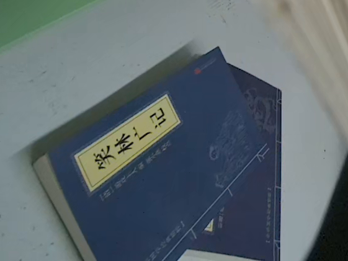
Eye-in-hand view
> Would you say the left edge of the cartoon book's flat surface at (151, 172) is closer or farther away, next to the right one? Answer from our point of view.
closer
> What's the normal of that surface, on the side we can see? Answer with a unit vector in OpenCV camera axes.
(0.50, -0.30, -0.81)
